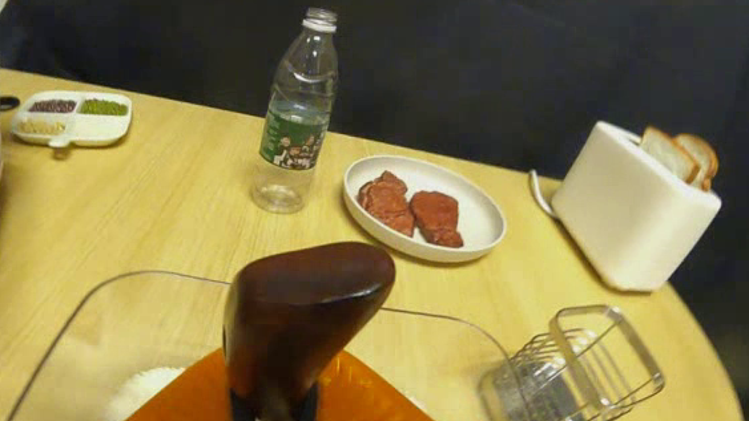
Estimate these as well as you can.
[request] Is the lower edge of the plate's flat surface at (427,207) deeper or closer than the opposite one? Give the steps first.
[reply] Normal (right, down, forward): (0.33, -0.79, -0.52)
Result: Closer
